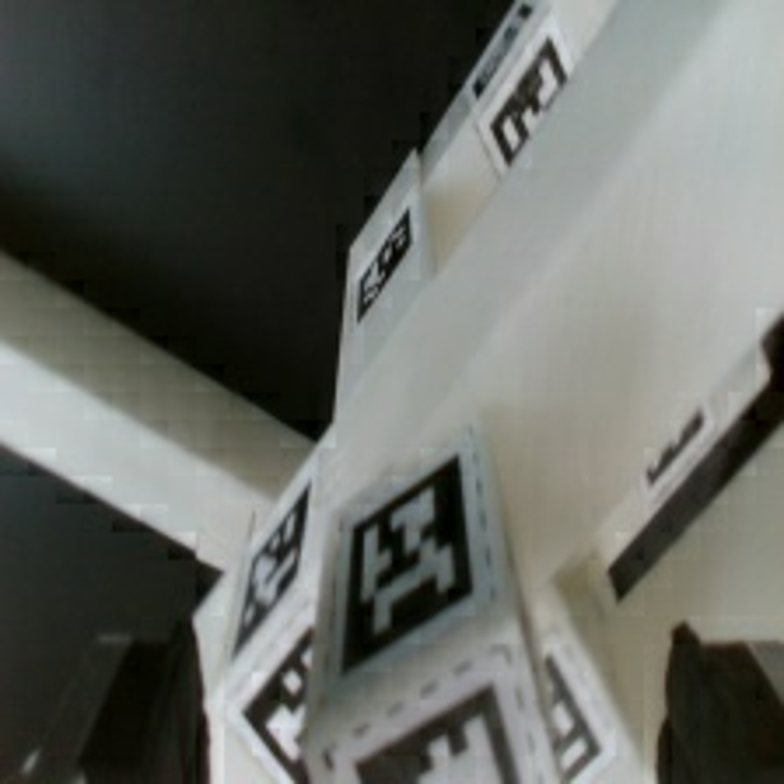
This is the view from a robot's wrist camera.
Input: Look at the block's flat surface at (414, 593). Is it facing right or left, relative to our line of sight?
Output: Left.
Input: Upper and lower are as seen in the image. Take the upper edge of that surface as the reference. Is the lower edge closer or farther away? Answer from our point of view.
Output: Closer.
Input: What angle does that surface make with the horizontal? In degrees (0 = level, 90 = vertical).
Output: 89 degrees.
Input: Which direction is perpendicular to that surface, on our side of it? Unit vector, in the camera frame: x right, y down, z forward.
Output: x=-0.42, y=-0.80, z=-0.42
